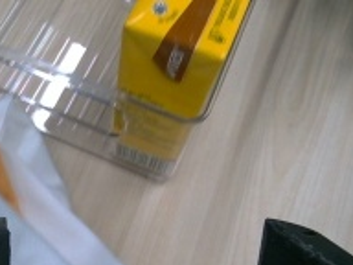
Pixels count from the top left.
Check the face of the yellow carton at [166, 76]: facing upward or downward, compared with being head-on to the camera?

Down

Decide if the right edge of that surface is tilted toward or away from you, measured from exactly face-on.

Toward

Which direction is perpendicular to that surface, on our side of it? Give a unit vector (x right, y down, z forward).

[-0.32, 0.73, -0.60]

